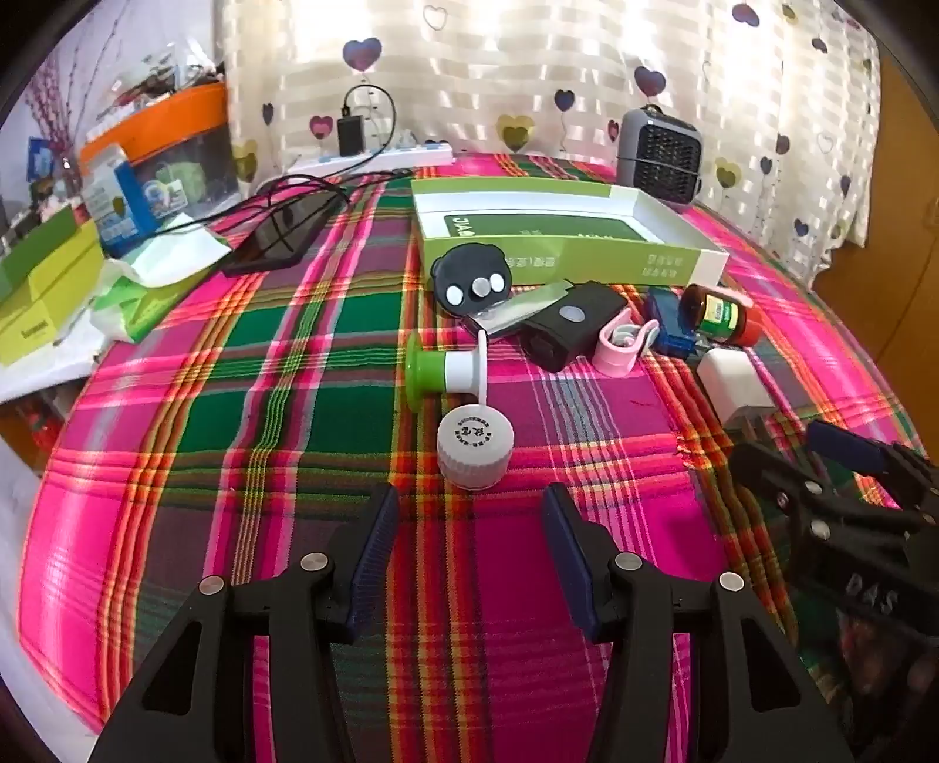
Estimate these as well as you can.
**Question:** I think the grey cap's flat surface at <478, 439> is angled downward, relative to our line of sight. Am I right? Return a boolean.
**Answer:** false

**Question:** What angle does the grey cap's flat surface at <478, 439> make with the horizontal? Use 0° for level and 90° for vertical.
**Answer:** 2°

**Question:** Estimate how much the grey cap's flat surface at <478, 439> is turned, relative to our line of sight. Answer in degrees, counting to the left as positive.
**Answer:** -4

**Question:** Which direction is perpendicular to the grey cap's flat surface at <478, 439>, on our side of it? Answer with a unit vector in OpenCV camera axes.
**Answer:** x=0.04, y=-0.66, z=-0.75

